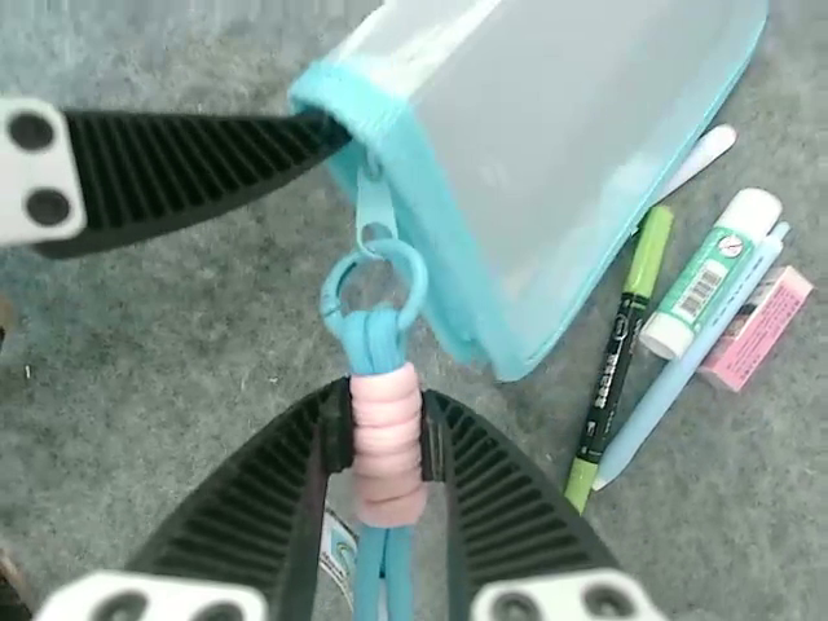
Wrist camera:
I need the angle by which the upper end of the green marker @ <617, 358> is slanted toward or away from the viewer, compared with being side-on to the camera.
Away by 6°
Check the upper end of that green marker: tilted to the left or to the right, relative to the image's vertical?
Right
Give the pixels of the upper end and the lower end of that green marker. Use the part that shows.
<662, 207> and <573, 508>
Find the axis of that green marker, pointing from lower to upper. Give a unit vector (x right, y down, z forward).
(0.31, -0.95, 0.07)
